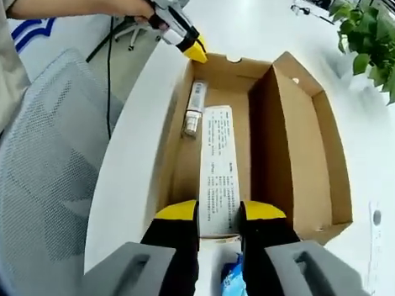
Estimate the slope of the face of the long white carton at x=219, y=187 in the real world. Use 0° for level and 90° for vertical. 9 degrees
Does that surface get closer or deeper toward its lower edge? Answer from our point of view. closer
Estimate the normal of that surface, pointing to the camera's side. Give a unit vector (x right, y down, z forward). (-0.09, -0.51, -0.85)
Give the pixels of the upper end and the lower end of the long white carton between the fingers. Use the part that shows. x=217, y=105 and x=220, y=238
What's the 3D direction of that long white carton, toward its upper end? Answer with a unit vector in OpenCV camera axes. (0.05, -0.86, 0.51)
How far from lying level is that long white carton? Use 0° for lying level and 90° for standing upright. 6 degrees
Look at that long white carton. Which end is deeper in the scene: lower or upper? upper
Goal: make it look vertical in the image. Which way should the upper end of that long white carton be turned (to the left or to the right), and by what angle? turn it right by 1 degree
